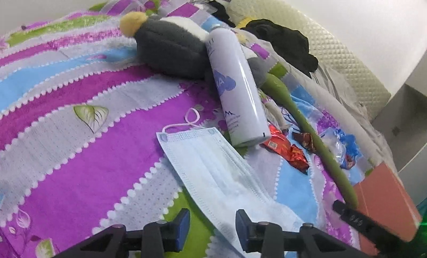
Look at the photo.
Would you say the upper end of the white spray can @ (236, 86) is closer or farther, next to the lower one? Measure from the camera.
farther
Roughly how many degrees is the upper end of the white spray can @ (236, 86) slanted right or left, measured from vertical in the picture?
15 deg left
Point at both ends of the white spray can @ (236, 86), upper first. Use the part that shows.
(219, 27) and (251, 146)
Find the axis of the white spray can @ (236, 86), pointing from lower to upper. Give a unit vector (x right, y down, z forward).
(-0.18, -0.94, 0.29)
